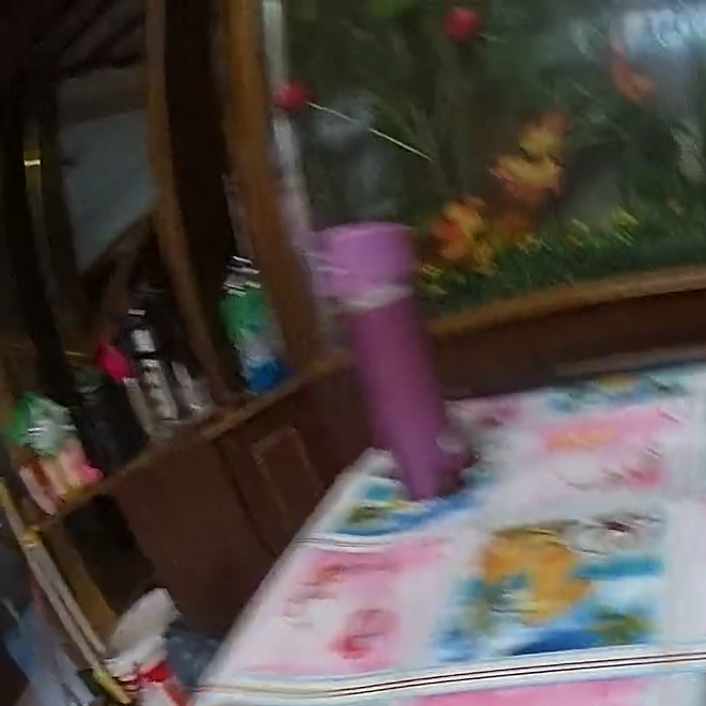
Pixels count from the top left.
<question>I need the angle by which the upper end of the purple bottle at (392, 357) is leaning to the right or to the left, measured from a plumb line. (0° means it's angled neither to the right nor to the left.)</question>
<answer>0 degrees</answer>
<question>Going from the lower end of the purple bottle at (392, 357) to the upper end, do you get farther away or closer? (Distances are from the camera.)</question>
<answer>Closer</answer>
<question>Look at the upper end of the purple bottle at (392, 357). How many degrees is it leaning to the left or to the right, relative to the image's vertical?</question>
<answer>17 degrees left</answer>
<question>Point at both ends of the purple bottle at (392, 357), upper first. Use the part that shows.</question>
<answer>(356, 216) and (439, 497)</answer>
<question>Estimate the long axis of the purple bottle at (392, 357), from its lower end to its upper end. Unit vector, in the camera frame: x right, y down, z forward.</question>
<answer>x=-0.36, y=-0.92, z=-0.14</answer>
